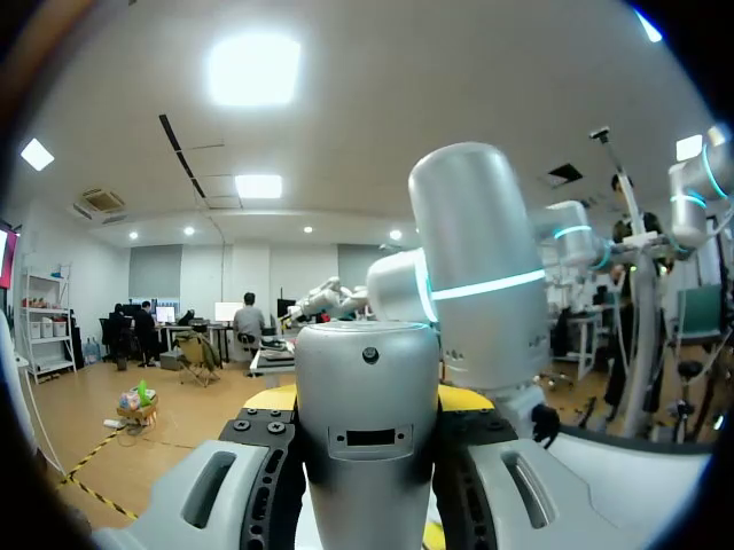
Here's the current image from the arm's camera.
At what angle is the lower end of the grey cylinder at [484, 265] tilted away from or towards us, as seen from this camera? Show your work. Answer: Ends: lower [498, 388]; upper [451, 145]
Axis, upper to lower (right, down, forward): [0.17, 0.98, -0.10]
Result: 4 deg towards us
